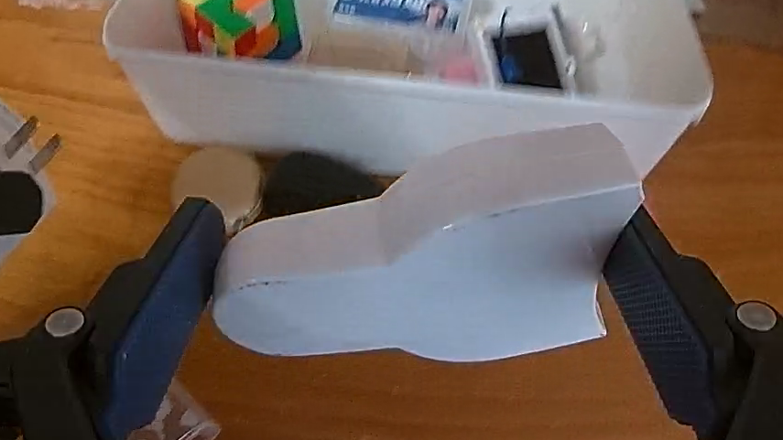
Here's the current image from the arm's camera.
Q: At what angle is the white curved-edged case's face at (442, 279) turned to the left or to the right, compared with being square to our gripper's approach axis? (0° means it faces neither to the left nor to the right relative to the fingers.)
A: 4 deg right
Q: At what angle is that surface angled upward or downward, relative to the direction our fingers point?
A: 7 deg down
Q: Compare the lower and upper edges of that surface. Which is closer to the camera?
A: upper
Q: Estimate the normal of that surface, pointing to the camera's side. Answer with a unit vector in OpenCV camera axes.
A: (0.04, 0.63, -0.78)
